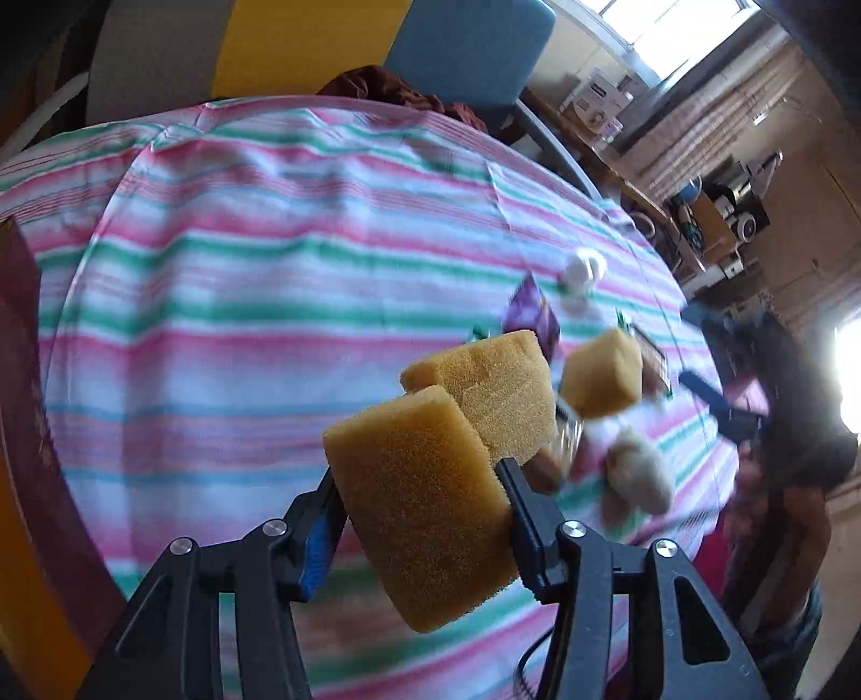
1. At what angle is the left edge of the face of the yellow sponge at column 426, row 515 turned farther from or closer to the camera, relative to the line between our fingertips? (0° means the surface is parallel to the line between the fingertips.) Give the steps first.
Normal (right, down, forward): [0.09, -0.26, -0.96]
Line between the fingertips: [1.00, 0.01, 0.03]
Result: closer by 3°
